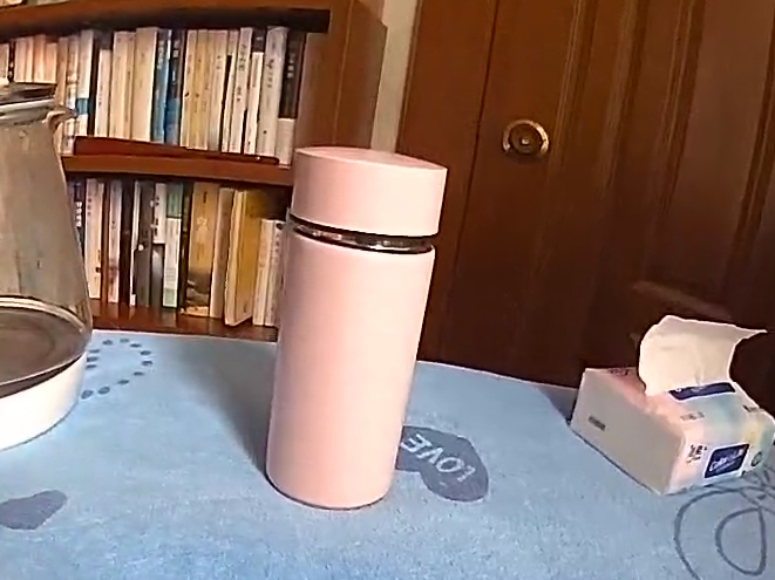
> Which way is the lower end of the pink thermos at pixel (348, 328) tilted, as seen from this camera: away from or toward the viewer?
Away.
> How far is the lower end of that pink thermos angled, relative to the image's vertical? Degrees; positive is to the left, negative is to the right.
7
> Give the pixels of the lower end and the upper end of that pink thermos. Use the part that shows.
(326, 509) and (369, 149)
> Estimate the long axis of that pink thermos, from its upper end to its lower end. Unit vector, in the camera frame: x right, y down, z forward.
x=-0.13, y=0.96, z=0.25
